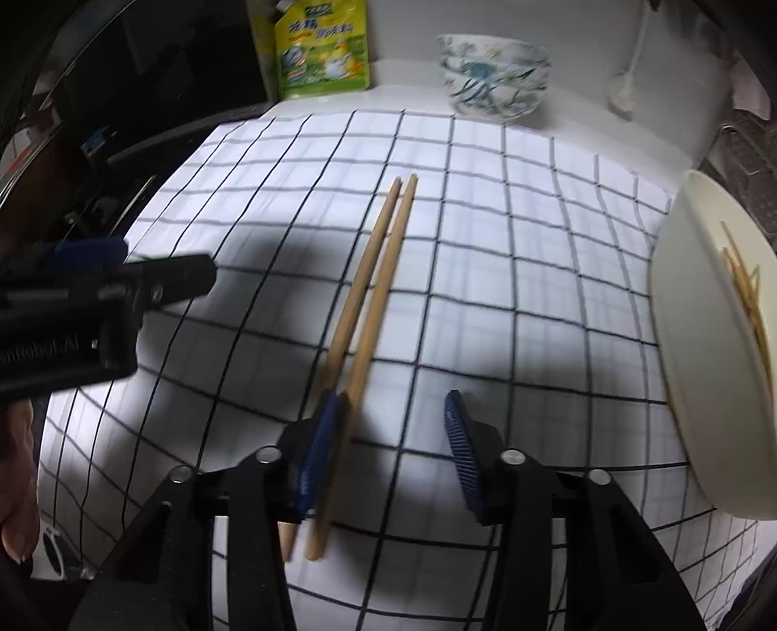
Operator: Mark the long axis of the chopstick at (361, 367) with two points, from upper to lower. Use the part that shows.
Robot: (415, 174) and (313, 560)
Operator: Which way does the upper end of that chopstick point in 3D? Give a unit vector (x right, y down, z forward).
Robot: [0.22, -0.86, 0.46]
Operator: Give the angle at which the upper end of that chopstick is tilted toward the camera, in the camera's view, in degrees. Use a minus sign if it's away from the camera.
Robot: -27
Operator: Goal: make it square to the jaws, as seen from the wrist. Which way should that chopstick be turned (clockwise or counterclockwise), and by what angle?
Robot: Turn it counterclockwise by 16 deg.
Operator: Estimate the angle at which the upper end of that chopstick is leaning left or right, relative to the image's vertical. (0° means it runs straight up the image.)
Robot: Right by 15 deg.
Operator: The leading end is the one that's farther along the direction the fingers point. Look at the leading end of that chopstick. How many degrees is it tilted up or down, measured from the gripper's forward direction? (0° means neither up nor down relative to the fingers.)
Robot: Up by 50 deg.
